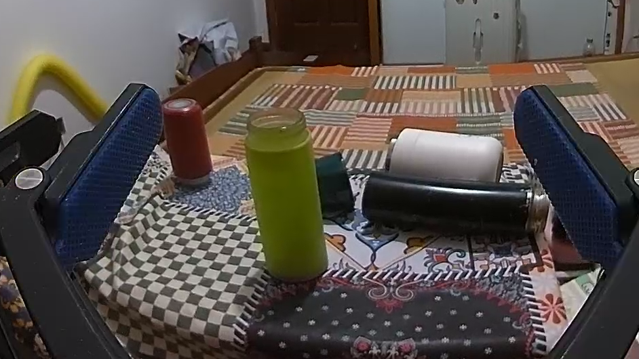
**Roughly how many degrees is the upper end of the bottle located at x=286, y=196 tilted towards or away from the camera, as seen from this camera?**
31° towards

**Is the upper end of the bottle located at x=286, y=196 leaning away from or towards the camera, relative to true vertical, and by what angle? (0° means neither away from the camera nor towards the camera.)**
5° away

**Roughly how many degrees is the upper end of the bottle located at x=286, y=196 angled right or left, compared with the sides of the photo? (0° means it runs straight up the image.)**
10° left

